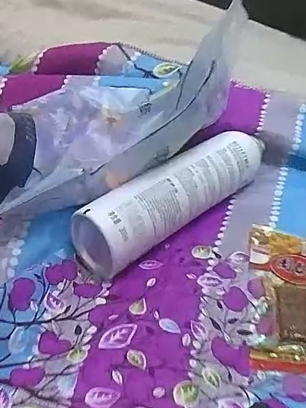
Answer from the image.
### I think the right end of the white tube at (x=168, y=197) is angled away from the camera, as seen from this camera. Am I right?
yes

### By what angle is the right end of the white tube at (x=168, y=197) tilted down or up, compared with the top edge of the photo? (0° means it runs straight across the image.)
up by 31°

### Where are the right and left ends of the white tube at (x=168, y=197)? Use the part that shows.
(x=262, y=143) and (x=77, y=256)

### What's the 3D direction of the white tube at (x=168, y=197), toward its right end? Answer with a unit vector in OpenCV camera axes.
x=0.70, y=-0.41, z=0.58

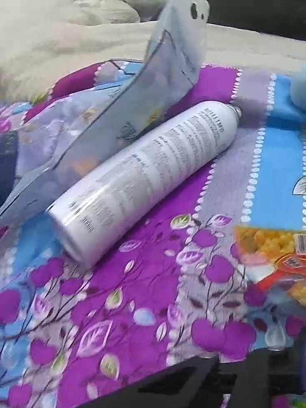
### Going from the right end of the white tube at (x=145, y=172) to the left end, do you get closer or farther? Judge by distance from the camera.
closer

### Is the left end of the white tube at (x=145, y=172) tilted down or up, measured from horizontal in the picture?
down

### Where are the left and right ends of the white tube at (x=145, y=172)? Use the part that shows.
(x=64, y=248) and (x=237, y=107)

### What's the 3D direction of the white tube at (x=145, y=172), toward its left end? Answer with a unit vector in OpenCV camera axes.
x=-0.67, y=0.59, z=-0.45

